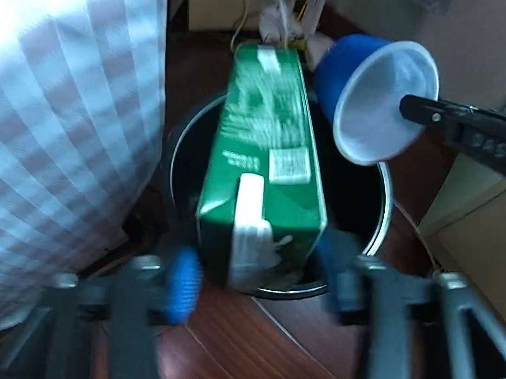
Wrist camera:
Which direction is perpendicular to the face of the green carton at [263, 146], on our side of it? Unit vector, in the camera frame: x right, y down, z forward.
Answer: (0.02, -0.59, -0.81)
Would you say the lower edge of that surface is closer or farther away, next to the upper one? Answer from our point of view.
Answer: Closer
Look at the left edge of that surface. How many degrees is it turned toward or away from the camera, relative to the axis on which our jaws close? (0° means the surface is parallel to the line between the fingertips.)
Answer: Toward by 1°
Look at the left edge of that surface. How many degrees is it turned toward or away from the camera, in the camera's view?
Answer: Toward by 4°
